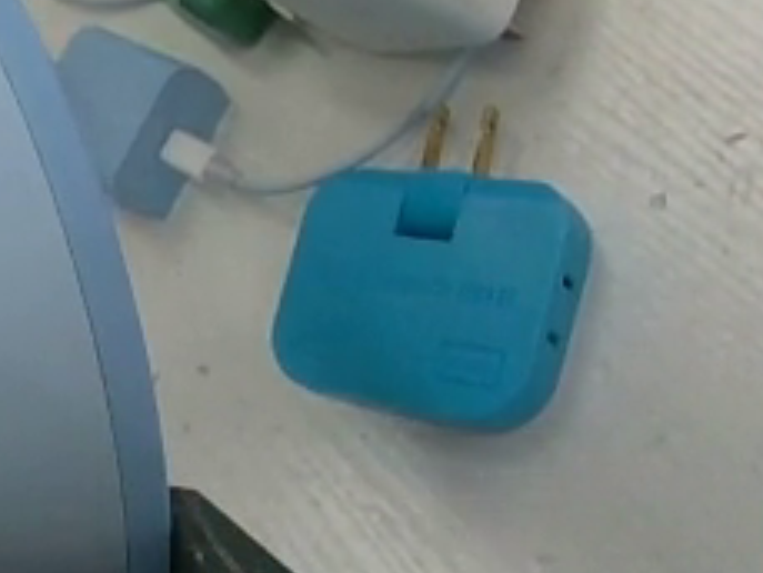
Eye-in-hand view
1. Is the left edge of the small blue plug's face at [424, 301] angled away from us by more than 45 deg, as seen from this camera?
no
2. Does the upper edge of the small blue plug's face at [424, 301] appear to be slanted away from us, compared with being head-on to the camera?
yes
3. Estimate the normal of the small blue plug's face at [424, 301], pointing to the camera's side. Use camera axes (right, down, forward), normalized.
[-0.44, -0.28, -0.86]
